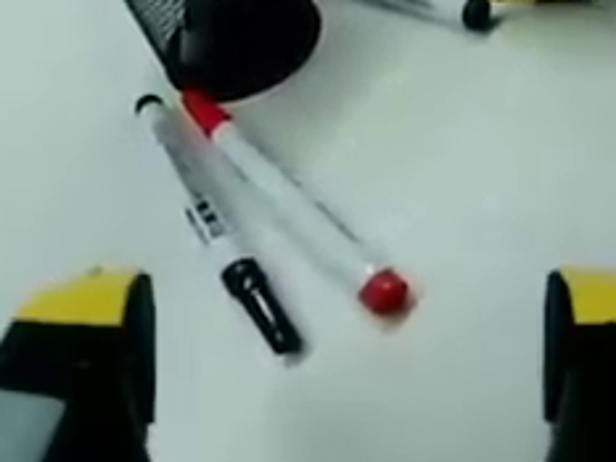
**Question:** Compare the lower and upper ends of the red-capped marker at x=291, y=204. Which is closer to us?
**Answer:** Lower.

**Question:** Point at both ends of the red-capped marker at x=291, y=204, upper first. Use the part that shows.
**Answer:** x=185, y=89 and x=404, y=311

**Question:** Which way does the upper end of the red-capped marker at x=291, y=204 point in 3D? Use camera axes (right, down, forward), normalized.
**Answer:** (-0.59, -0.62, 0.51)

